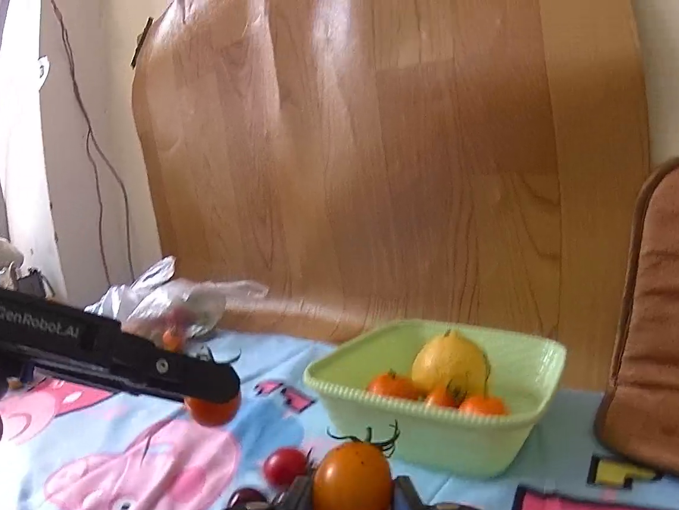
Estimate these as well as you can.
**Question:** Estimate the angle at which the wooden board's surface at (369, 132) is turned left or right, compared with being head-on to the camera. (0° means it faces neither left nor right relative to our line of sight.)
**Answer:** Left by 34 degrees

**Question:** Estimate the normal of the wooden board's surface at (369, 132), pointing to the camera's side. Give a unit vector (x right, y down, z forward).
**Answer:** x=-0.60, y=0.24, z=-0.76

